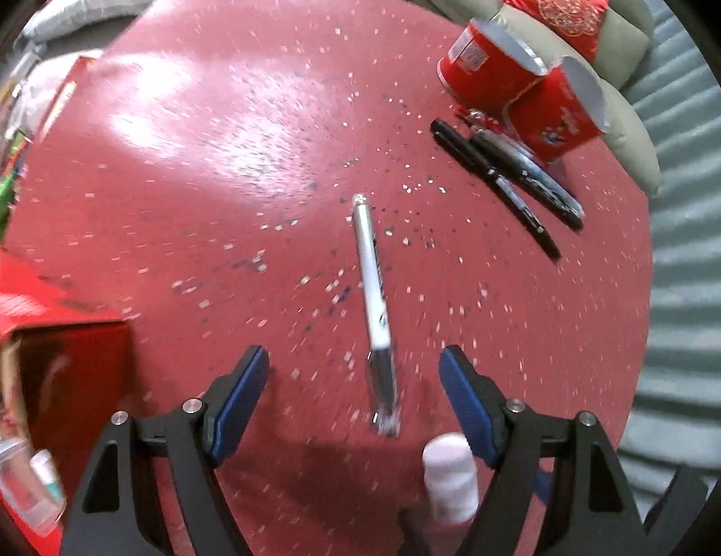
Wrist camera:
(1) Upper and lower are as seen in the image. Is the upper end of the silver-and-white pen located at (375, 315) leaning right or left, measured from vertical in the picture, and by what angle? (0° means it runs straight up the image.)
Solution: 7 degrees left
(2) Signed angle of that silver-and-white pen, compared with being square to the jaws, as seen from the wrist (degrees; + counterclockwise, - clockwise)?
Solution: 8
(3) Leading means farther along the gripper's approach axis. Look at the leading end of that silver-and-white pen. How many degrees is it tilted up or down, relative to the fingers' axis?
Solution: 72 degrees up
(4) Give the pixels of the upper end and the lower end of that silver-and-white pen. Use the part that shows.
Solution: (360, 193) and (389, 437)
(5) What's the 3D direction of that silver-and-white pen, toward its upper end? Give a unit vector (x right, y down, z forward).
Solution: (-0.12, -0.99, 0.04)
